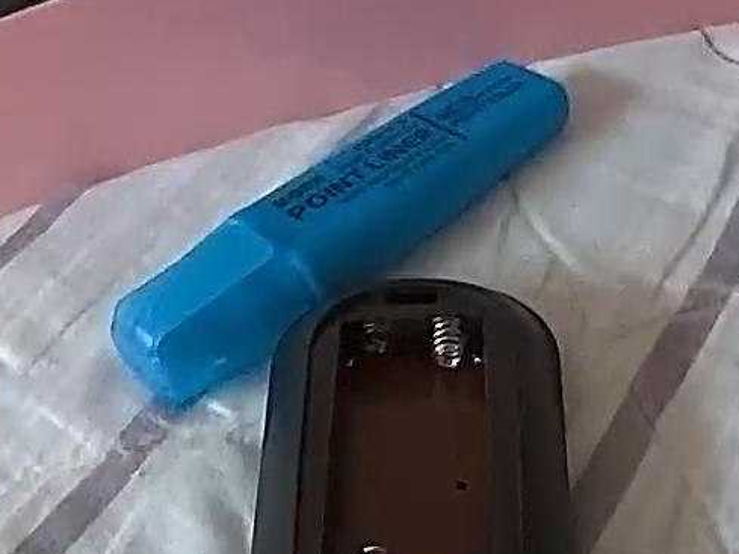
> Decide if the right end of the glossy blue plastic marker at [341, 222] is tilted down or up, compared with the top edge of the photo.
up
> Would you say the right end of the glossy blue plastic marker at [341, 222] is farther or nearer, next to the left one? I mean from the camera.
farther
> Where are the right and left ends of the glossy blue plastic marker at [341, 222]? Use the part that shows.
[553, 71] and [134, 381]
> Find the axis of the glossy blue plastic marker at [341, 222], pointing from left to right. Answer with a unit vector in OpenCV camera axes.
[0.68, -0.54, 0.50]
